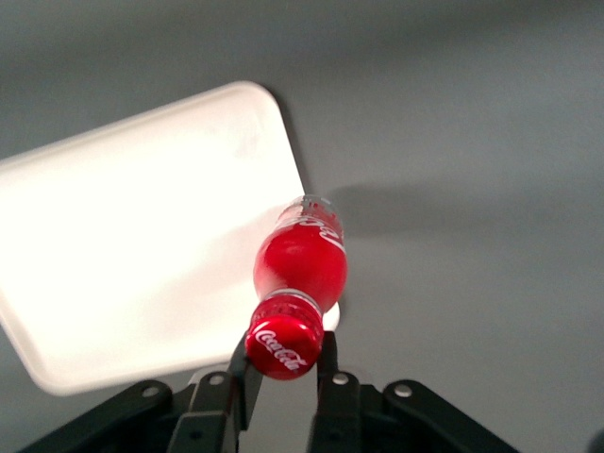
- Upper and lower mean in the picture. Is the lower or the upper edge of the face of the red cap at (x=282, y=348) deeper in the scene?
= lower
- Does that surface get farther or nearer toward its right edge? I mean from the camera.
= nearer
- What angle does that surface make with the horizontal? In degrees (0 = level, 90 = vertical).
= 1°
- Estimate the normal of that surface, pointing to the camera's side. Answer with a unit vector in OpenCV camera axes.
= (-0.09, 0.27, -0.96)
